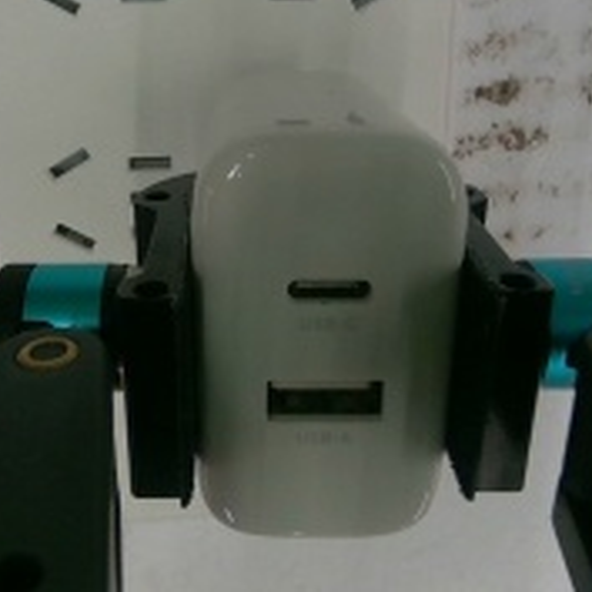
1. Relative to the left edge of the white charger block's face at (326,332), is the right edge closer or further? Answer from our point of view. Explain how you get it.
Normal (right, down, forward): (0.12, 0.38, -0.92)
Result: Further.
